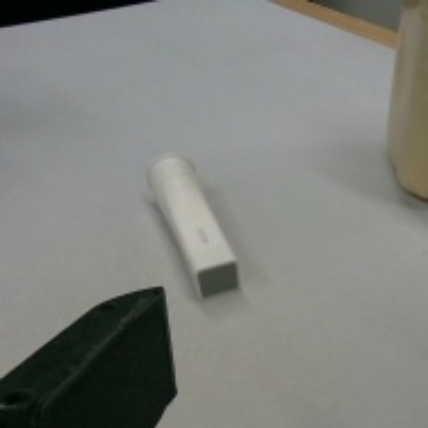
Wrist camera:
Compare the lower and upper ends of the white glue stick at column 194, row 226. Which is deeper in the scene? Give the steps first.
Ends: lower column 225, row 292; upper column 161, row 157
Axis, upper to lower (right, down, forward): [0.30, 0.61, -0.73]
Result: the upper end
